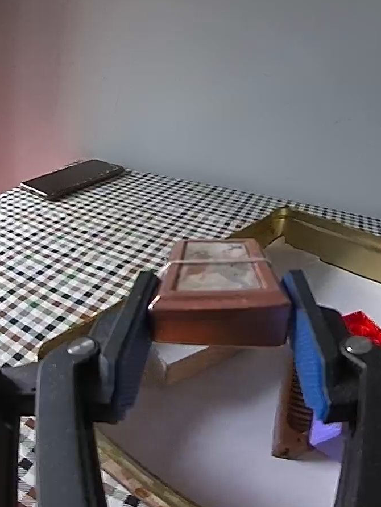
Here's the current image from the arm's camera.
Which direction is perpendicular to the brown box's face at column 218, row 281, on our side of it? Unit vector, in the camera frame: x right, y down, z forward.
[-0.03, -0.92, -0.38]
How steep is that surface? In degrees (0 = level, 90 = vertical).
10 degrees
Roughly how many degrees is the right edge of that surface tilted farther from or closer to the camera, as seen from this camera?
Closer by 1 degree
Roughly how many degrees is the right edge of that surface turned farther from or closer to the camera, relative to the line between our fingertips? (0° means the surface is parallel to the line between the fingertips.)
Closer by 1 degree
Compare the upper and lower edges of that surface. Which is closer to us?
Lower
